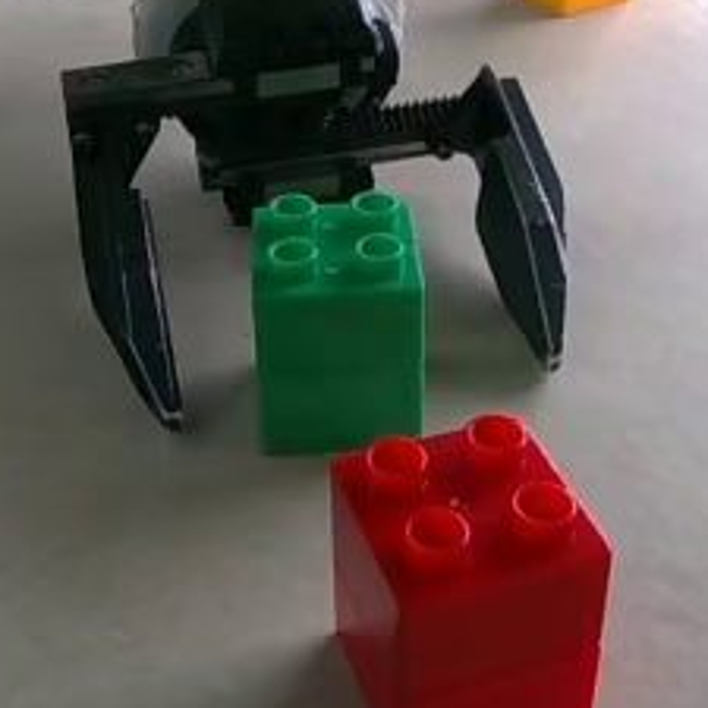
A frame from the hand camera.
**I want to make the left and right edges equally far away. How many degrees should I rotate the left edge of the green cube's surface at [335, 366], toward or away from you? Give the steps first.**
Normal (right, down, forward): (0.12, 0.54, -0.83)
Result: turn it away from me by 8 degrees

